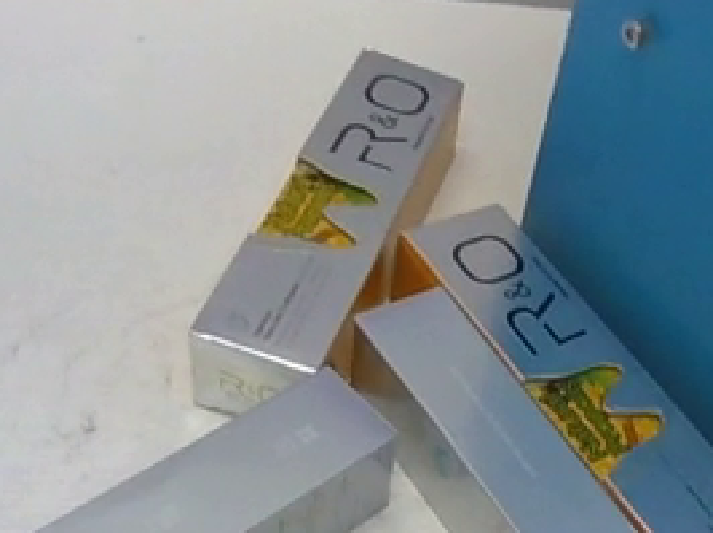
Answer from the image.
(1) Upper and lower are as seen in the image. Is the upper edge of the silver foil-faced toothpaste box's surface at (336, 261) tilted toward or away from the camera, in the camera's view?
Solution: away from the camera
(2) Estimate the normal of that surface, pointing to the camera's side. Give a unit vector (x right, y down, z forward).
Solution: [0.07, -0.72, -0.69]
